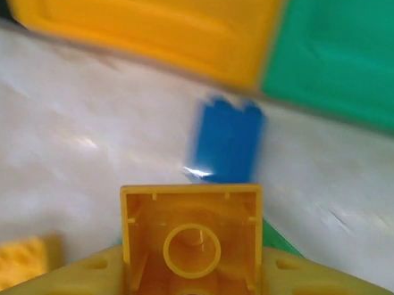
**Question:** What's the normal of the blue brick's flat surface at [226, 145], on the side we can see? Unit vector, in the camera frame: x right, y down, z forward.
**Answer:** [-0.13, -0.06, -0.99]

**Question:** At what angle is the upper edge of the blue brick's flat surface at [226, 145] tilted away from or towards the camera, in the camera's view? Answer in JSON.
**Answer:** {"direction": "away", "degrees": 4}

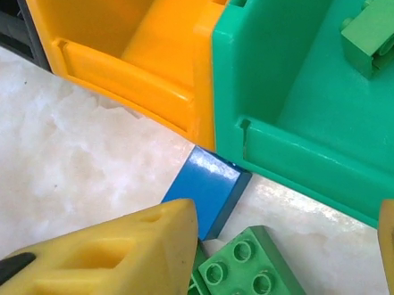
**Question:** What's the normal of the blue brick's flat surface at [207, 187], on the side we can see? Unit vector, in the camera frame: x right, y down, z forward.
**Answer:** [-0.47, -0.18, -0.86]

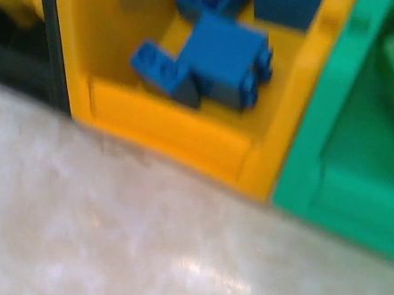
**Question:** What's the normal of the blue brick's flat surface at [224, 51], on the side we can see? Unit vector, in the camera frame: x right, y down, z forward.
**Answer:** [-0.19, -0.38, -0.91]

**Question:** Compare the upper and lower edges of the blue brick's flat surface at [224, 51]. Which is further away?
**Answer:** upper

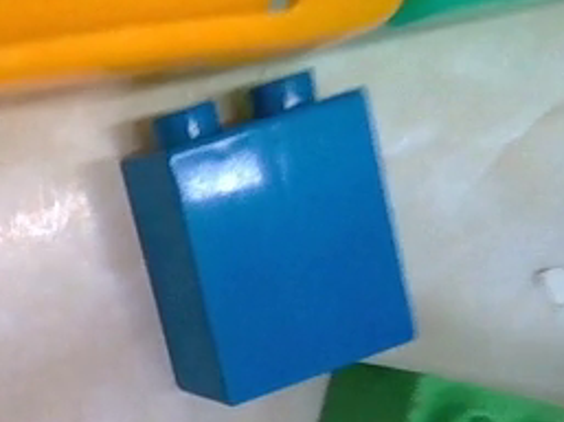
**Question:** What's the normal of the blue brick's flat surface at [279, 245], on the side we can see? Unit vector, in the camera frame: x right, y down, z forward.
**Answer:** [0.54, -0.02, -0.84]

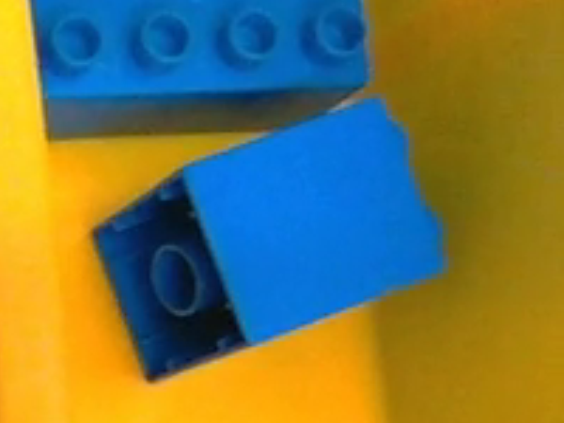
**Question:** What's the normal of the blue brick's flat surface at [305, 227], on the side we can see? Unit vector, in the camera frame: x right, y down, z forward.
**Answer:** [0.54, -0.29, -0.79]

